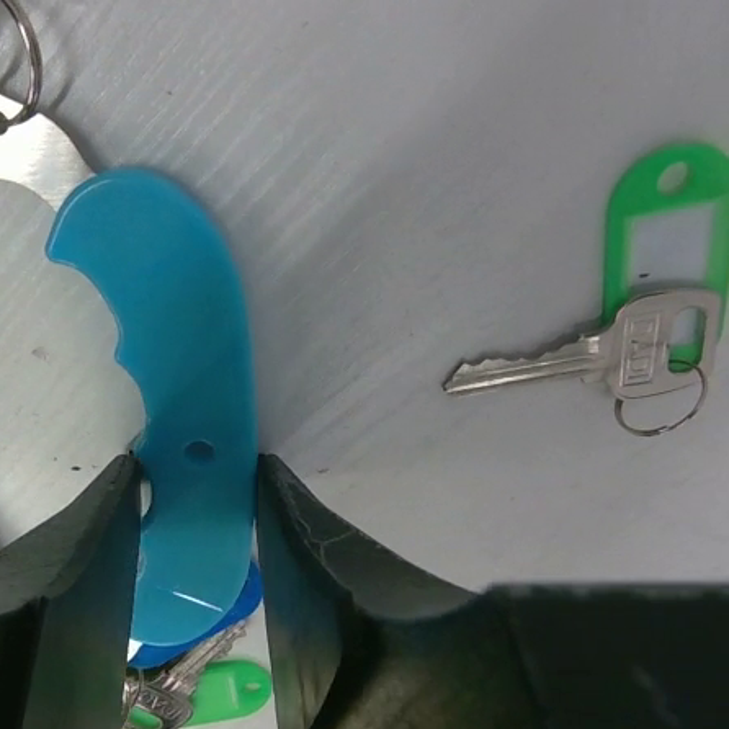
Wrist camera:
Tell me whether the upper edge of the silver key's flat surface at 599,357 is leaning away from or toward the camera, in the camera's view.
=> Toward
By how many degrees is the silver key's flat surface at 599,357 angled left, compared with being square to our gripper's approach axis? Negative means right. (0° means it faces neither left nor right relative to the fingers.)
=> 6
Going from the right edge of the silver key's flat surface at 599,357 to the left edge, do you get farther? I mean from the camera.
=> No
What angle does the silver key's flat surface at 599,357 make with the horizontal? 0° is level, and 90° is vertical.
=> 5 deg
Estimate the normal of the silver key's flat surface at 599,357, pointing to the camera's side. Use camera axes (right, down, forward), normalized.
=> [0.12, 0.44, -0.89]
